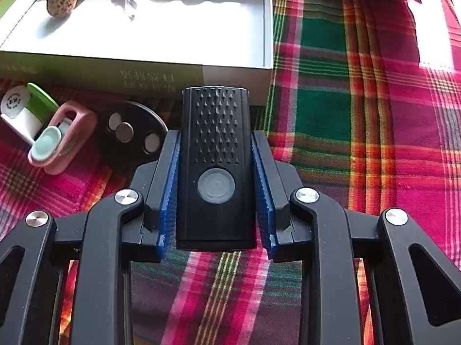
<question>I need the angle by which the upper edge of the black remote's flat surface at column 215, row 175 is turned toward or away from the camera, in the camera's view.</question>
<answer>14° away from the camera</answer>
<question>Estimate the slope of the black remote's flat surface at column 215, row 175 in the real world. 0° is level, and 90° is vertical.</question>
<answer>6°</answer>
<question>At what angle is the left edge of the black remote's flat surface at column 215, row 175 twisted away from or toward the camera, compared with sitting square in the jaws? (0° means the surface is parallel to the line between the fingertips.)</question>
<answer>2° away from the camera</answer>
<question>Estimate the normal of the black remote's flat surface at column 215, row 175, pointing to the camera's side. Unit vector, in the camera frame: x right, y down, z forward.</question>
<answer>x=0.03, y=-0.26, z=-0.97</answer>
